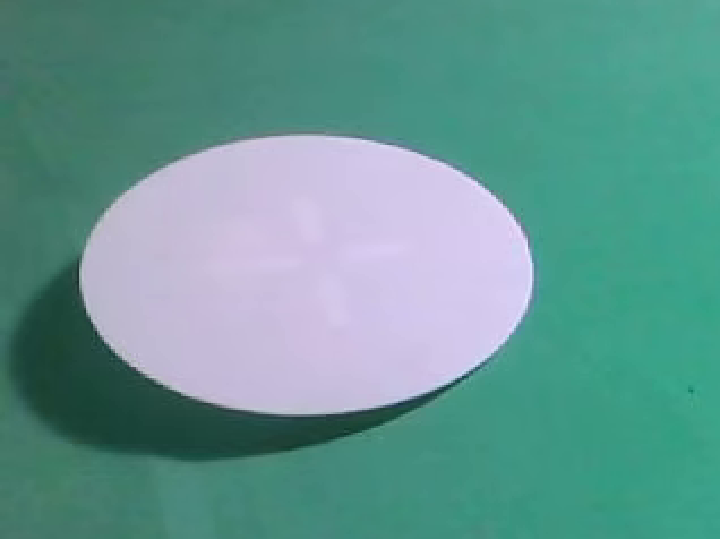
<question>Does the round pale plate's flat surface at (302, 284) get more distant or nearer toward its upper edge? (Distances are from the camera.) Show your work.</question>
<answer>Normal (right, down, forward): [-0.08, -0.75, -0.66]
Result: more distant</answer>
